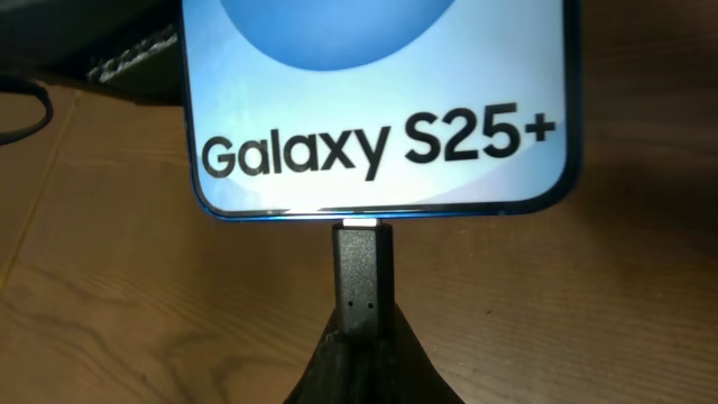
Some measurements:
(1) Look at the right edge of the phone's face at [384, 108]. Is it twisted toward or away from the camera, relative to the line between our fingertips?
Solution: toward the camera
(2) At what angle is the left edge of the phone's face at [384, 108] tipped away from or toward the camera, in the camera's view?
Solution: away from the camera by 11 deg
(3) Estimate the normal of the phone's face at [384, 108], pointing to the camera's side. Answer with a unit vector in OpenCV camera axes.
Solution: (-0.25, 0.10, -0.96)
